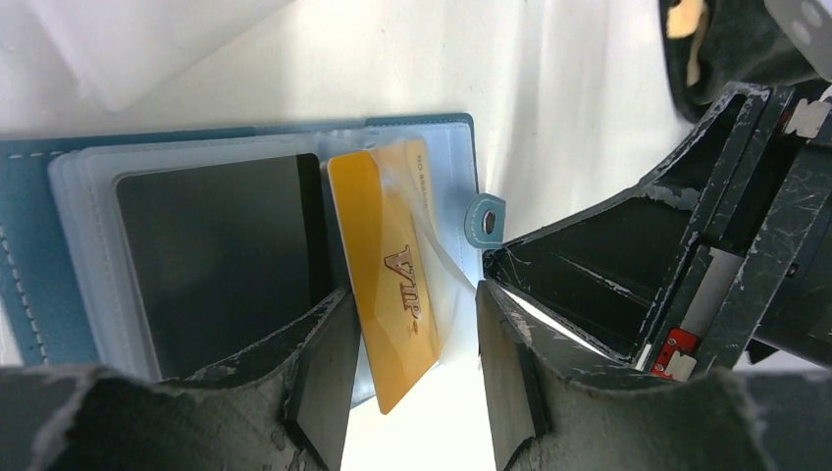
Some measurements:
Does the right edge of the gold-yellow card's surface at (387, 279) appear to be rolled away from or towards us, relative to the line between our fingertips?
Away from us.
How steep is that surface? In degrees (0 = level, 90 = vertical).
9 degrees.
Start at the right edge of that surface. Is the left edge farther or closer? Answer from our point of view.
Closer.
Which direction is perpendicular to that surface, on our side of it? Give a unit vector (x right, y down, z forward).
(0.79, 0.02, -0.62)
